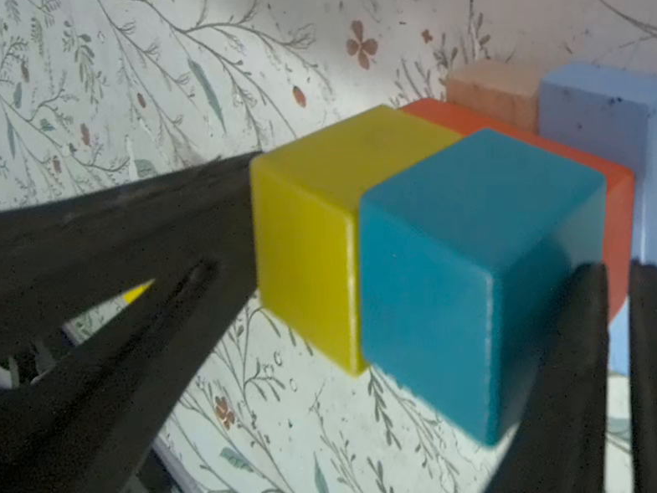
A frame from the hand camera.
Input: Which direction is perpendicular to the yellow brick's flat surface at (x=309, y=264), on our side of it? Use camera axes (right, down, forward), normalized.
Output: [-0.80, 0.40, -0.45]
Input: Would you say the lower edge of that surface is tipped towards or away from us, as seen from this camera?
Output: Away.
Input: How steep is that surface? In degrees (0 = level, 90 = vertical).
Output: 1 deg.
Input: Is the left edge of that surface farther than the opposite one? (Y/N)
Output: Y
